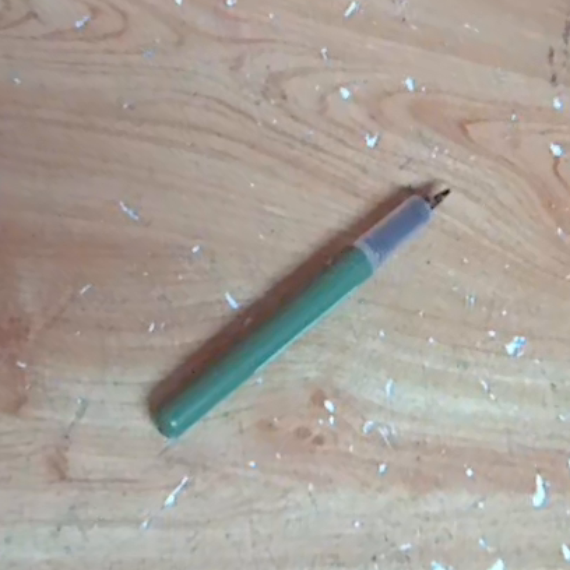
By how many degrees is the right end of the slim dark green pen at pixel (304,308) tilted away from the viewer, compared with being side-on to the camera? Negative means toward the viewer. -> 26
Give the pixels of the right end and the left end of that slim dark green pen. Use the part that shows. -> (443,188) and (160,432)
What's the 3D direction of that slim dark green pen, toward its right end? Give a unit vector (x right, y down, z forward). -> [0.72, -0.56, 0.42]
